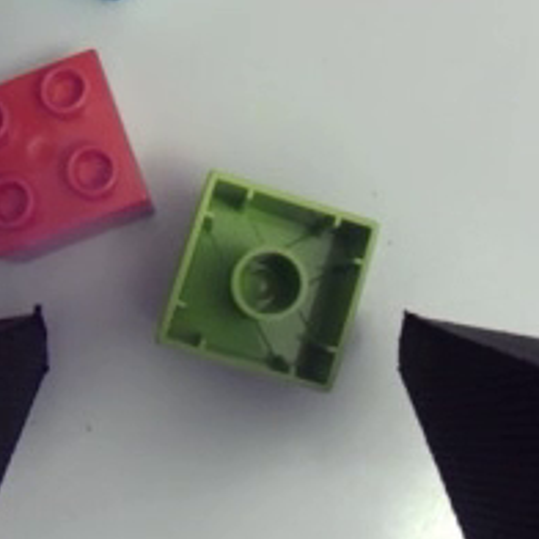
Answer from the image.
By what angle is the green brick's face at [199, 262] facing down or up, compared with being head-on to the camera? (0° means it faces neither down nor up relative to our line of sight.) 7 degrees up.
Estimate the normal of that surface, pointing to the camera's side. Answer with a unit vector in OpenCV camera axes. [0.19, -0.12, -0.98]
